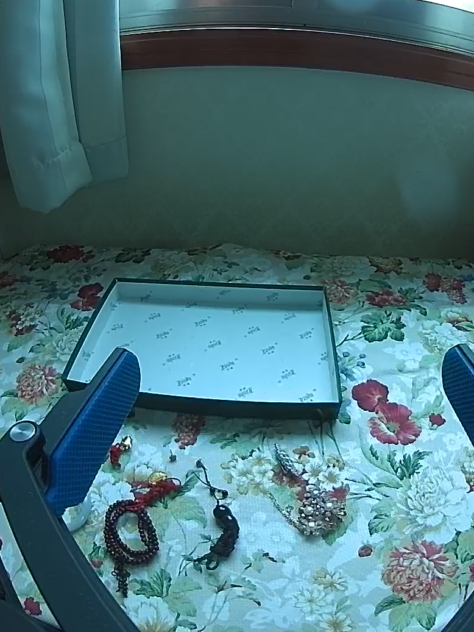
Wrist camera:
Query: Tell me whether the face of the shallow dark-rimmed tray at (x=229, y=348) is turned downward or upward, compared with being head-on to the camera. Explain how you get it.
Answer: Normal (right, down, forward): x=-0.04, y=-0.74, z=-0.67
Result: upward
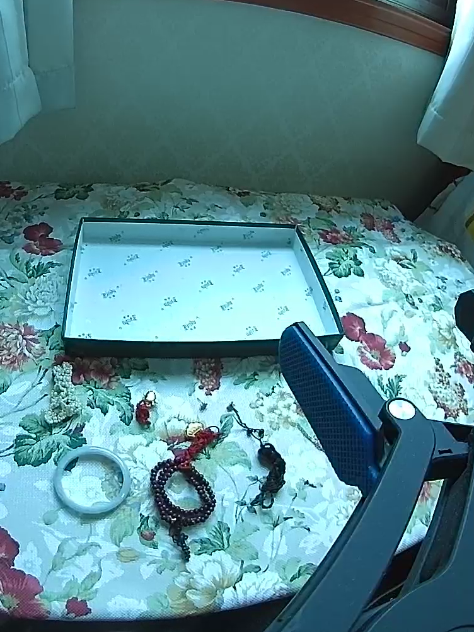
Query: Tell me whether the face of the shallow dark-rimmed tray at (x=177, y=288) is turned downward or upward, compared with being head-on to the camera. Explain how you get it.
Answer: Normal (right, down, forward): x=0.23, y=-0.62, z=-0.75
Result: upward
